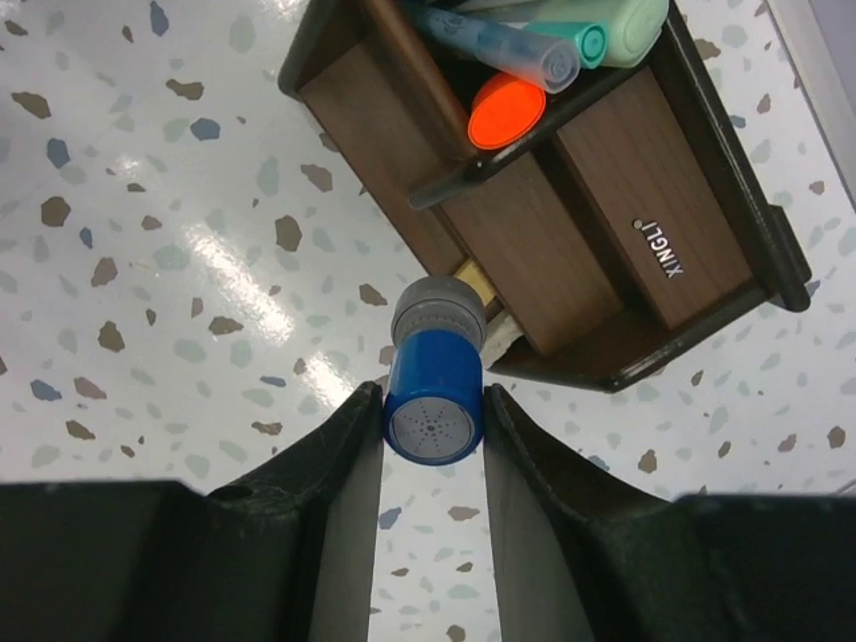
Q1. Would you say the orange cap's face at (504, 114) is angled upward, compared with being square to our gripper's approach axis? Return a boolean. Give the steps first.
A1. Normal (right, down, forward): [-0.10, 0.53, -0.85]
Fingers: [0.01, -0.76, 0.65]
Result: true

